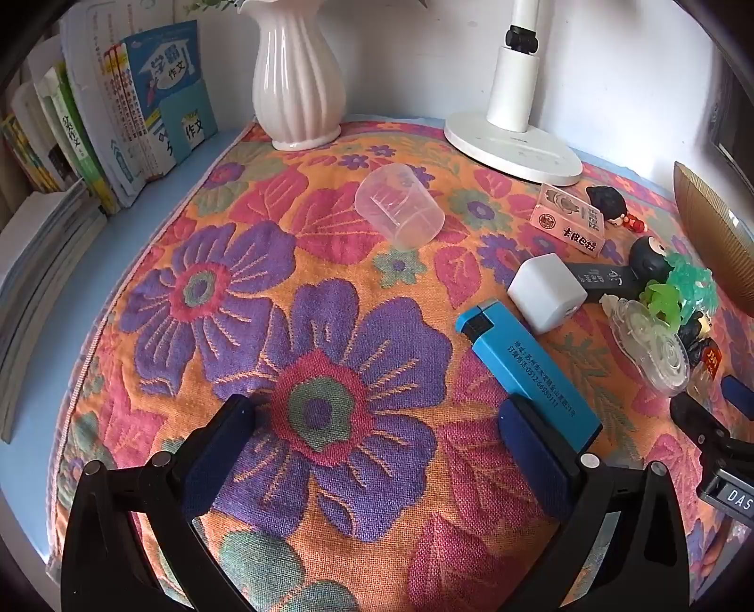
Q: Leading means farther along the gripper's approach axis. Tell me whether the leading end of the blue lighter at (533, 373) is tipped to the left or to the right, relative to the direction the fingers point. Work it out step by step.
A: Ends: upper (468, 306); lower (593, 442)
Axis, lower to upper (right, down, forward): (-0.58, -0.66, 0.48)
Fingers: (-0.02, -0.24, 0.97)
Result: left
